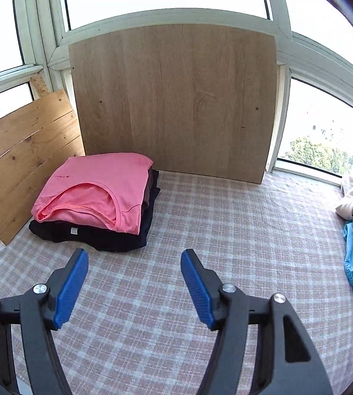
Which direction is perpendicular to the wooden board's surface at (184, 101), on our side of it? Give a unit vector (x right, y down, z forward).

x=-0.17, y=0.57, z=-0.80

